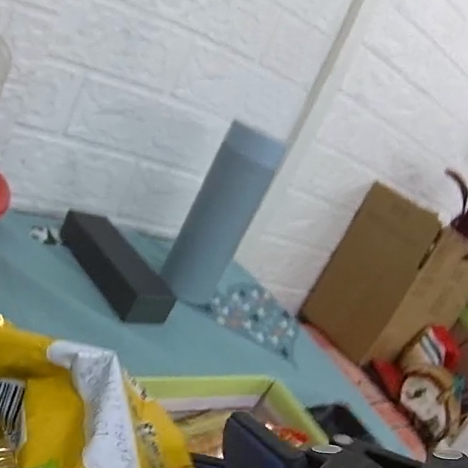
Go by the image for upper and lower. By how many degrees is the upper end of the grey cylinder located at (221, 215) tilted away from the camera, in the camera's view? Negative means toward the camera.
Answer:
-15
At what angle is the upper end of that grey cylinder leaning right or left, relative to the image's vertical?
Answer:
26 degrees right
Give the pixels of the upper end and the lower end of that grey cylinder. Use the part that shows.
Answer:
(261, 132) and (179, 299)
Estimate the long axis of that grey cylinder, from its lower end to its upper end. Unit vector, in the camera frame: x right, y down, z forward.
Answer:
(0.44, -0.86, -0.26)
